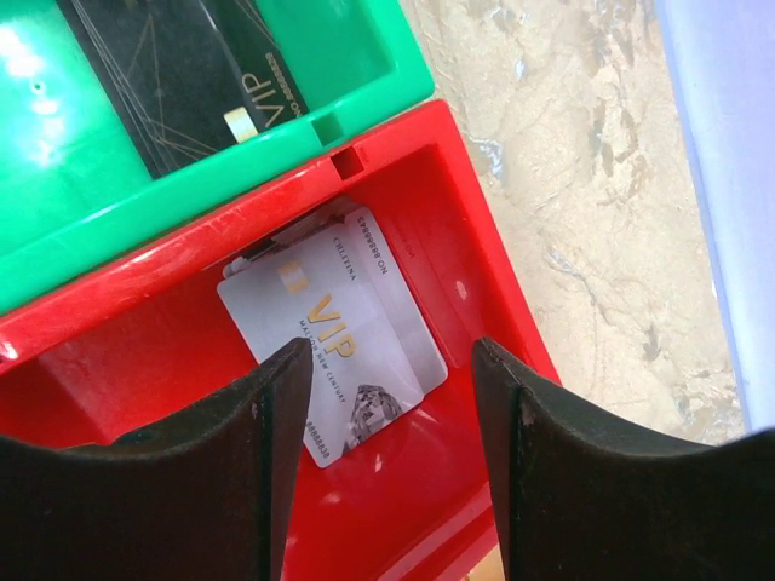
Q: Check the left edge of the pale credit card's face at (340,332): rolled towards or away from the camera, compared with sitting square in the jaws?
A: Towards.
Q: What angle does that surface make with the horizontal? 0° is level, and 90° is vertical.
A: 2 deg.
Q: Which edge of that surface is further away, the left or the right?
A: Right.
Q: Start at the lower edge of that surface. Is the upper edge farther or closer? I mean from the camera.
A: Closer.
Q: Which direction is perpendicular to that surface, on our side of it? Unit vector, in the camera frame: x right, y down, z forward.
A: [0.39, 0.10, -0.92]
